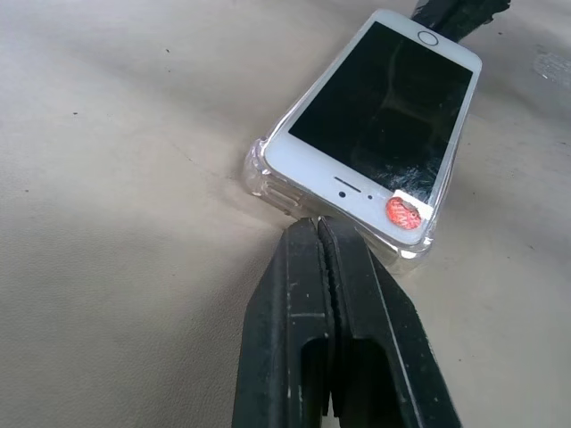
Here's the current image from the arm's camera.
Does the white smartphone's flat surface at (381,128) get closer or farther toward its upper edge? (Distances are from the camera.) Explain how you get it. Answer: Normal (right, down, forward): x=0.21, y=-0.49, z=-0.85
Result: Farther.
